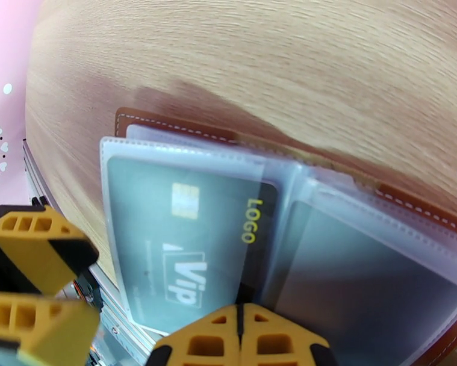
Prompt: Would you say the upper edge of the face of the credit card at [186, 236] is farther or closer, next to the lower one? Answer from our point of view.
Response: closer

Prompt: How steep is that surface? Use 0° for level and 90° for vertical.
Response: 23°

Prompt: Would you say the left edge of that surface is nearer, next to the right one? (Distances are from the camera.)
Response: no

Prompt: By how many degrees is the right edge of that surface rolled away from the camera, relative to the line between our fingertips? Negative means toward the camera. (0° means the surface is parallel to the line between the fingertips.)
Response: -10

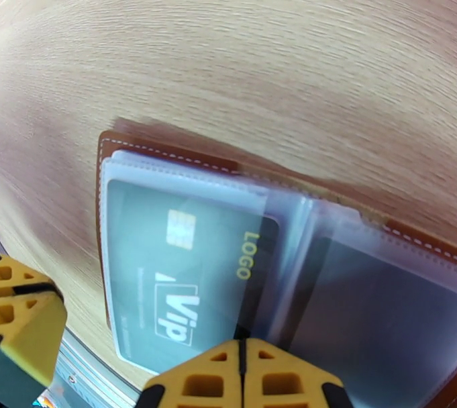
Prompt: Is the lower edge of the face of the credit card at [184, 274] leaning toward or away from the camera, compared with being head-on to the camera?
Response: away

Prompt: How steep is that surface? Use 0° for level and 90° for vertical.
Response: 5°

